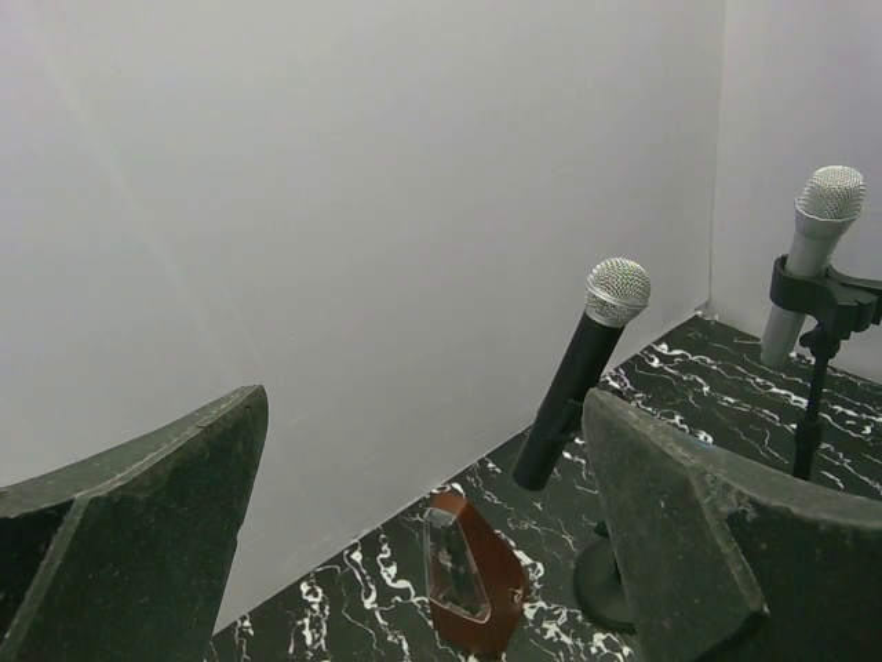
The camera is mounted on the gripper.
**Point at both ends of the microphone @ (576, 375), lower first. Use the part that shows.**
(523, 487) and (631, 261)

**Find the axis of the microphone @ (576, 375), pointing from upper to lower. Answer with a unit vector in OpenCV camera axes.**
x=-0.27, y=0.85, z=0.46

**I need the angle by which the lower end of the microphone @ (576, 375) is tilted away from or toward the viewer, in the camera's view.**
28° away

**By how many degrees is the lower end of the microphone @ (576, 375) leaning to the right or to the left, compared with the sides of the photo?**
25° left

